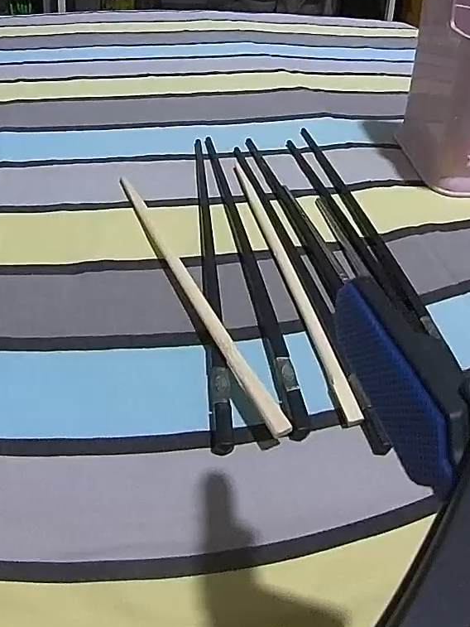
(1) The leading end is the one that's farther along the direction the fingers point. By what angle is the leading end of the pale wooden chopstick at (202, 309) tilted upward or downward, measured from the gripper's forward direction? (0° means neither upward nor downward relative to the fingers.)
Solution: 10 degrees up
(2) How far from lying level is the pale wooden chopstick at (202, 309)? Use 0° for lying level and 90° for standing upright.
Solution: 3 degrees
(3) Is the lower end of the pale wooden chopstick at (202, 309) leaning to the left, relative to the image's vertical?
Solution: no
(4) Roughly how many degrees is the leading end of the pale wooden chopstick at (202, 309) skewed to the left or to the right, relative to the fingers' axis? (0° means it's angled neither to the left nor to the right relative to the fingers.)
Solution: 20 degrees left
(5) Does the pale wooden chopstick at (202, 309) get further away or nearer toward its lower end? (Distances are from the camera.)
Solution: nearer
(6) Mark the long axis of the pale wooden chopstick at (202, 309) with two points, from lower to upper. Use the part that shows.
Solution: (286, 435) and (121, 179)
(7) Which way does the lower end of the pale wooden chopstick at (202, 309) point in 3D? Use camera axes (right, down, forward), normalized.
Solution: (0.46, 0.66, -0.60)
